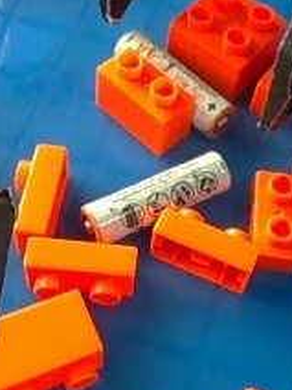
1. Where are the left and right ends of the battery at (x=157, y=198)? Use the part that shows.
(x=86, y=229) and (x=228, y=167)
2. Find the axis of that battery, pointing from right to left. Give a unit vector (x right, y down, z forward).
[-0.88, 0.38, -0.29]
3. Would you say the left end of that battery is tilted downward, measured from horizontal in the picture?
Yes
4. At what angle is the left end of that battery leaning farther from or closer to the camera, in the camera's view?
Closer by 18 degrees
